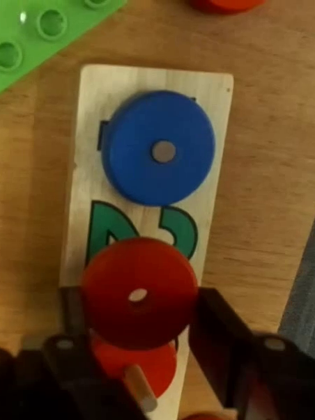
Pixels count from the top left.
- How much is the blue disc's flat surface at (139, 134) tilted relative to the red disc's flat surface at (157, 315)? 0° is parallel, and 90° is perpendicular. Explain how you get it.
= Normal (right, down, forward): (0.28, 0.25, -0.93)
Other normal: (0.24, 0.02, -0.97)
Result: 14°
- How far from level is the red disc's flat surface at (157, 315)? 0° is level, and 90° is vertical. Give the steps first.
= Normal (right, down, forward): (0.24, 0.02, -0.97)
Up: (0.32, 0.24, -0.91)
Result: 14°
